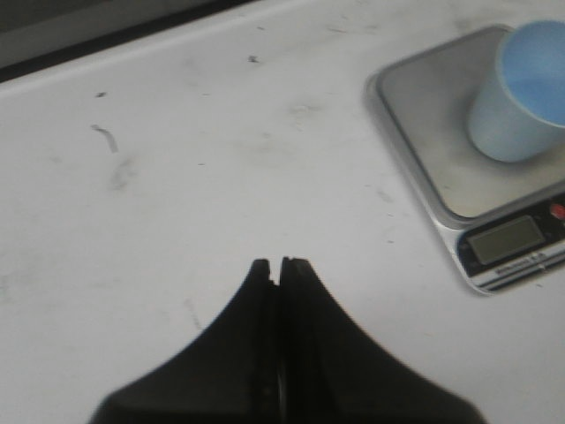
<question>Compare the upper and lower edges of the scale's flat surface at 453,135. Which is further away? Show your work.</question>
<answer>Normal (right, down, forward): x=-0.02, y=-0.26, z=-0.96
Result: upper</answer>
